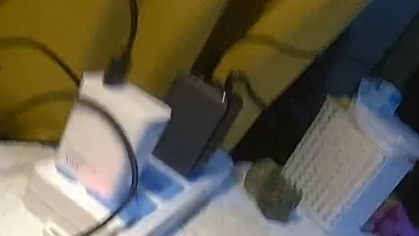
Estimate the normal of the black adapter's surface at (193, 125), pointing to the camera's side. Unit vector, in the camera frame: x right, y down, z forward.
(-0.30, 0.14, -0.94)
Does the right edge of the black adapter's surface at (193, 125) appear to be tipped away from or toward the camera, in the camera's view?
toward
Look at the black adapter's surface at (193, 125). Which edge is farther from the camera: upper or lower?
lower
